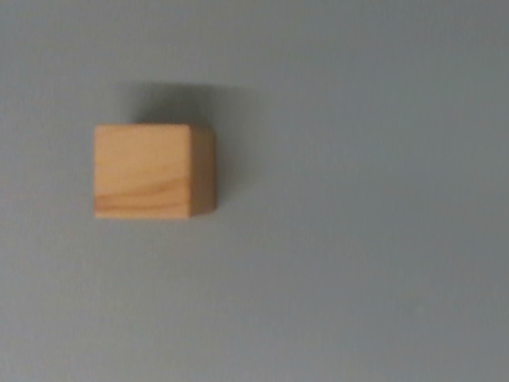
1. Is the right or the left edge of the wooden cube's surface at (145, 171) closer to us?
the right edge
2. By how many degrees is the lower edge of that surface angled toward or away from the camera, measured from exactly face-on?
0°
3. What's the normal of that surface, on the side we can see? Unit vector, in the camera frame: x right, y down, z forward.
(-0.22, 0.02, -0.97)
